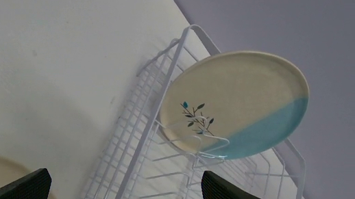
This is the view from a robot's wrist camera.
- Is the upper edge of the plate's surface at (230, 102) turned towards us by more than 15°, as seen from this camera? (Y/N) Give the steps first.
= Normal (right, down, forward): [-0.09, 0.60, -0.80]
Result: Y
